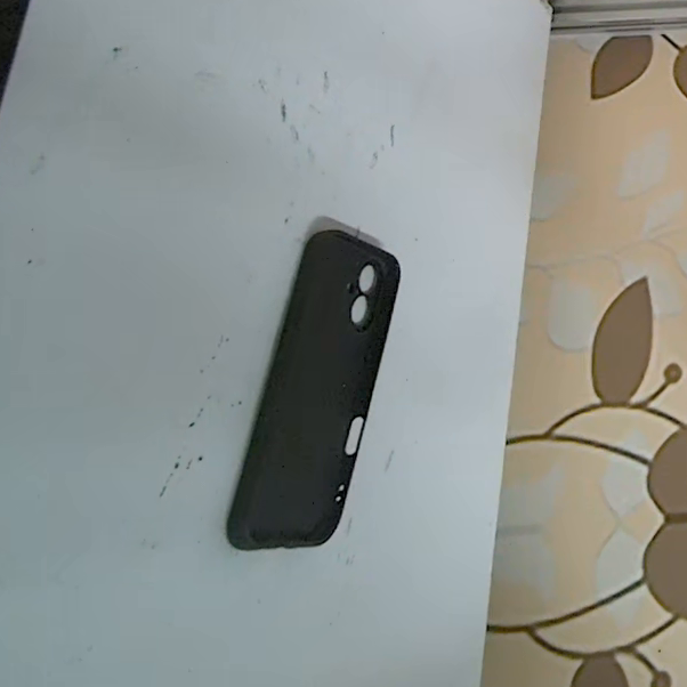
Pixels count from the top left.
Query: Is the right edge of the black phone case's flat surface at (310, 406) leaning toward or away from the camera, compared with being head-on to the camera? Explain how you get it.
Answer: Normal (right, down, forward): (0.83, 0.02, -0.55)
Result: Away
